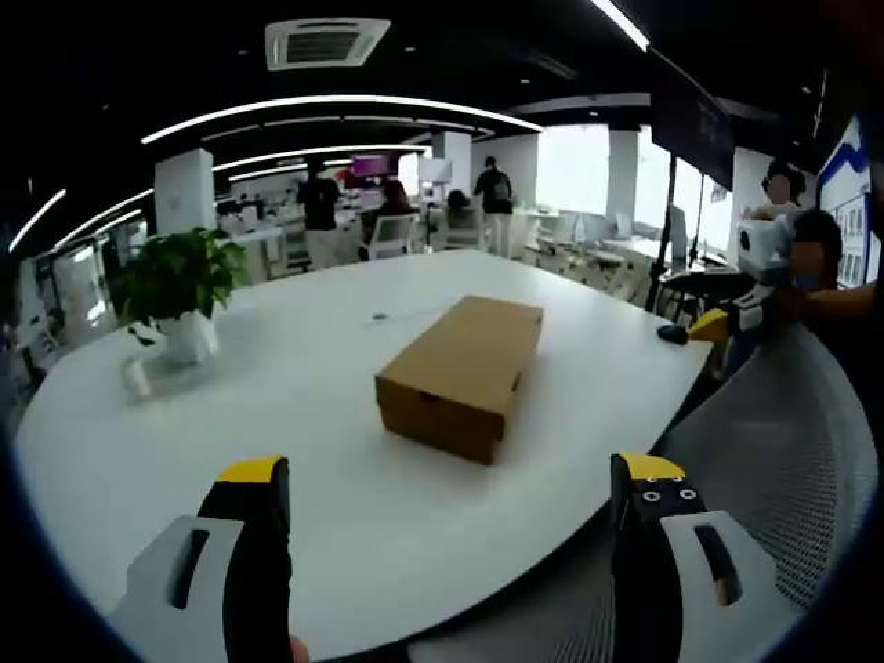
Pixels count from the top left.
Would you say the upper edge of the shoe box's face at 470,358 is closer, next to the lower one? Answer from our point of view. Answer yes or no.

No

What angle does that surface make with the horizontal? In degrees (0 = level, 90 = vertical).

0 degrees

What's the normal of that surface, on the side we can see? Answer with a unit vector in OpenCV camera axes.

[0.00, -0.89, -0.46]

